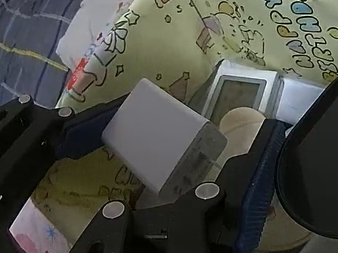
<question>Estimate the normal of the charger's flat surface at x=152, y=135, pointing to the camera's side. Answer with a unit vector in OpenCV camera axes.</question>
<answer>(-0.46, -0.37, -0.80)</answer>
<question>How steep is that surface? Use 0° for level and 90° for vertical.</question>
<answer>4°</answer>
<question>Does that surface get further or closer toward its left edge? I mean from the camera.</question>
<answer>further</answer>
